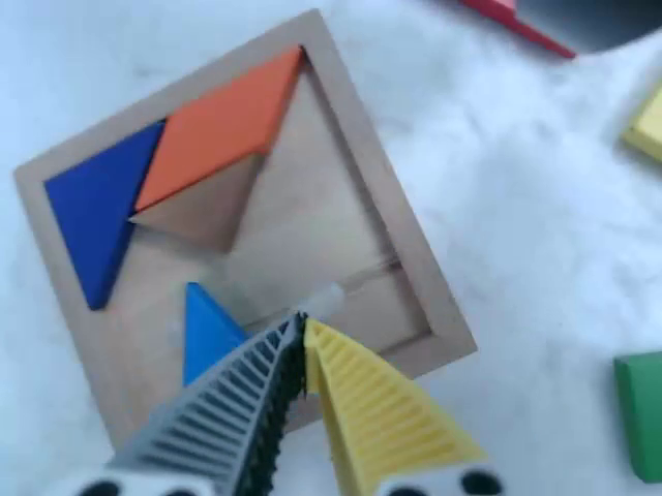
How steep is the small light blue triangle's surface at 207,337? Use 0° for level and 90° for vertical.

5°

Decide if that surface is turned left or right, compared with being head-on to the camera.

left

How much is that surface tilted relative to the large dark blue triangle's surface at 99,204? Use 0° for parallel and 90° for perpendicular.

5°

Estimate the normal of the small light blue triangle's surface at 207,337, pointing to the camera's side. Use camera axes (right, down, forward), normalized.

(-0.22, -0.12, -0.97)

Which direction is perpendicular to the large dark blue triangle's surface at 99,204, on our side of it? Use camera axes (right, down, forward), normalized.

(-0.15, -0.09, -0.99)

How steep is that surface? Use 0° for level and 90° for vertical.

1°

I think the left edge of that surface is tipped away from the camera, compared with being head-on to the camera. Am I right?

yes

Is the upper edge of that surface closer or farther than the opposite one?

farther

